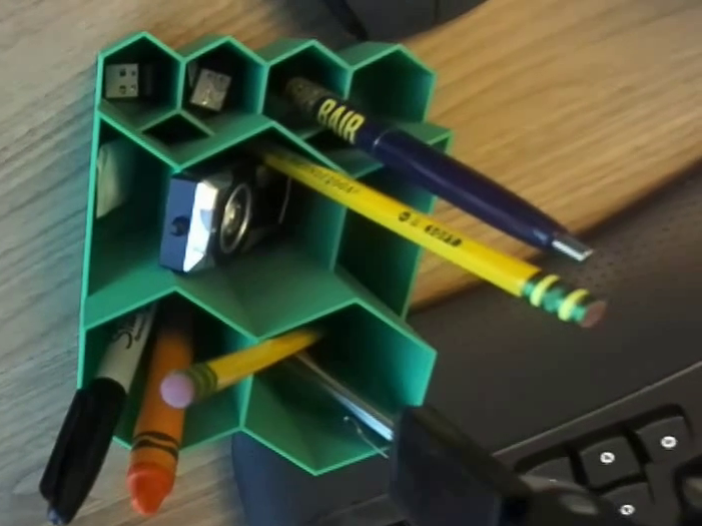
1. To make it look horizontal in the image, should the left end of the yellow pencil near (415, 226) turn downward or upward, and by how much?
turn it 27 degrees down
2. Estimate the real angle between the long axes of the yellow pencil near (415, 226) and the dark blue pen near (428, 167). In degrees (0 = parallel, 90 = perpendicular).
6 degrees
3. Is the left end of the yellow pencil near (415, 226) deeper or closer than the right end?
deeper
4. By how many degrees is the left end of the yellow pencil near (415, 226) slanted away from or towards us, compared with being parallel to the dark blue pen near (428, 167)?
2 degrees away
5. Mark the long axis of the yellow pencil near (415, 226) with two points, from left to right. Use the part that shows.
(256, 146) and (599, 318)
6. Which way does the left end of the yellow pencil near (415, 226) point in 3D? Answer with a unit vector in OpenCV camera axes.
x=-0.65, y=-0.43, z=0.62
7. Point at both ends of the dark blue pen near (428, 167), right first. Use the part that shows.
(586, 258) and (286, 85)
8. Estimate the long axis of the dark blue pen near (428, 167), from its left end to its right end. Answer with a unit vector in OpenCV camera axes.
x=0.62, y=0.52, z=-0.58
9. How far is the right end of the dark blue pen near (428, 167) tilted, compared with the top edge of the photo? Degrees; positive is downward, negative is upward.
30
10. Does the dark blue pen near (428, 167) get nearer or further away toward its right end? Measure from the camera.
nearer
